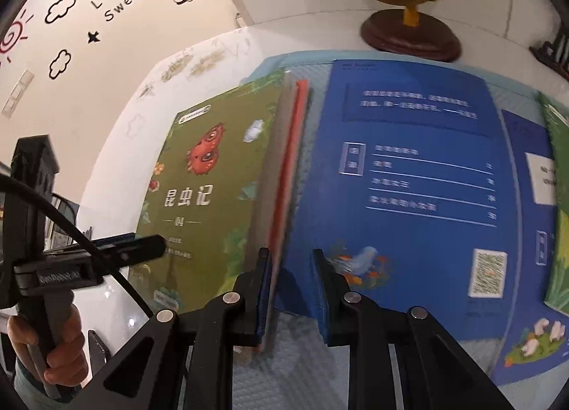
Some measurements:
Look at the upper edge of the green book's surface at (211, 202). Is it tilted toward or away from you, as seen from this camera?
Away from me.
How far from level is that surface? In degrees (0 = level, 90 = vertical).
5°.
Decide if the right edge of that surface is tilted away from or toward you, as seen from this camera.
Toward me.
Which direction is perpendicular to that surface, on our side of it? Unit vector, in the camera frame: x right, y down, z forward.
[-0.41, -0.32, -0.85]
